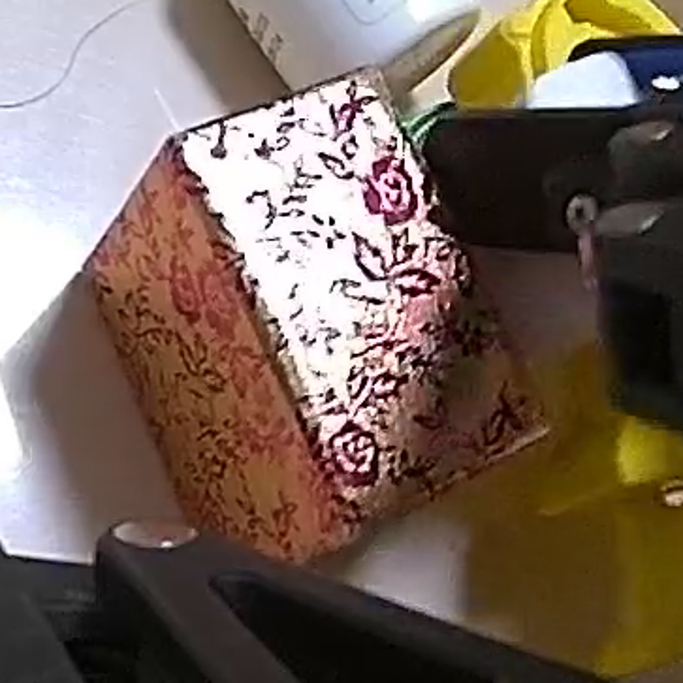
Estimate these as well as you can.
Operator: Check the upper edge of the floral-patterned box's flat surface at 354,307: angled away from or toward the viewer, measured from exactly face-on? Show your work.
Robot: Normal (right, down, forward): [0.40, -0.28, -0.87]
Result: away
